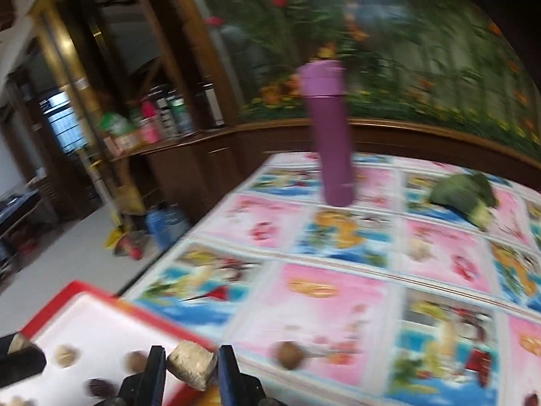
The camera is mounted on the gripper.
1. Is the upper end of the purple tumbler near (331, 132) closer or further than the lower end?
Closer.
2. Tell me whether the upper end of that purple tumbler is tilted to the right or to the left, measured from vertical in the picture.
Left.
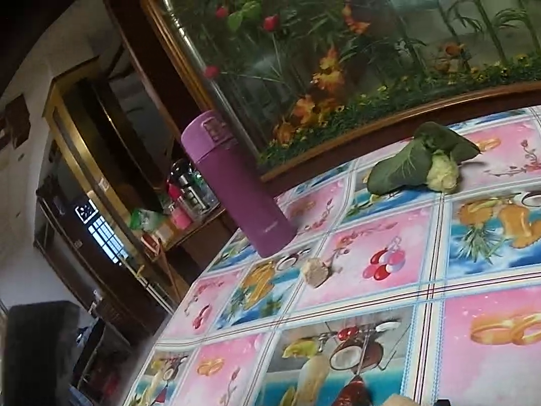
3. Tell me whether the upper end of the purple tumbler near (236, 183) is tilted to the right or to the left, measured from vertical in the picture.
Left.
